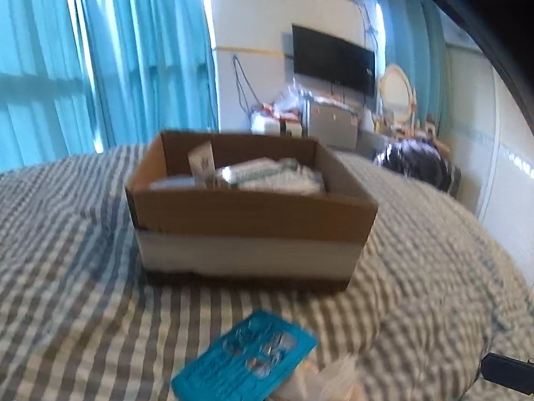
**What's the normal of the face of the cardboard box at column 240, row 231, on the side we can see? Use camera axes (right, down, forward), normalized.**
(0.17, 0.45, -0.88)

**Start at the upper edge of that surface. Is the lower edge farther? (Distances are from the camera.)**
yes

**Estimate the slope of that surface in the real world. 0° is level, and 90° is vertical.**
86°

